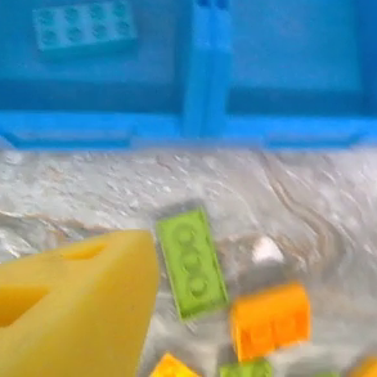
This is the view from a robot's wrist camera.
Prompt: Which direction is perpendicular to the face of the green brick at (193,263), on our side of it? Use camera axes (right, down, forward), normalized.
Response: x=0.05, y=-0.17, z=-0.98

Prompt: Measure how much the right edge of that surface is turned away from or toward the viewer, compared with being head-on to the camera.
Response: 4° away from the viewer.

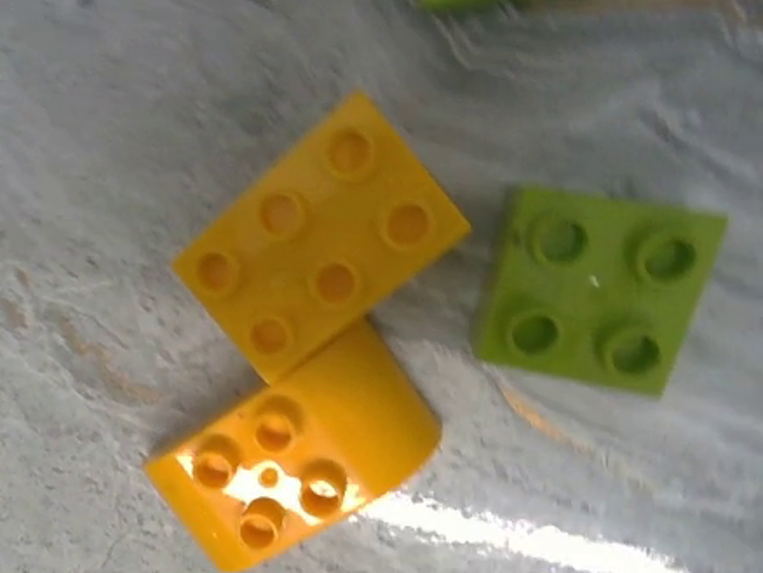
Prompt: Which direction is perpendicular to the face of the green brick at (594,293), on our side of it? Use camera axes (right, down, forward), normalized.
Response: x=-0.02, y=0.16, z=-0.99

